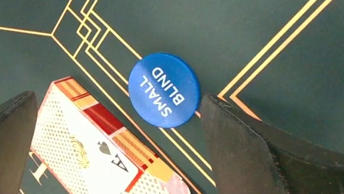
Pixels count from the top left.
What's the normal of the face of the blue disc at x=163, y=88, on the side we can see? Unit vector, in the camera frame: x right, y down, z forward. [-0.38, 0.24, -0.89]
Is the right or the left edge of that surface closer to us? the right edge
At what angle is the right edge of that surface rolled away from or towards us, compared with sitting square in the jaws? 31° towards us
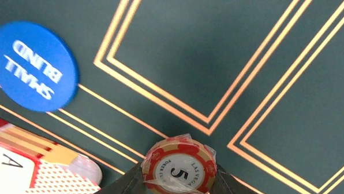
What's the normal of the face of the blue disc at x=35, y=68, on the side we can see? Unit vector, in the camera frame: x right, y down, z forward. [-0.08, 0.23, -0.97]
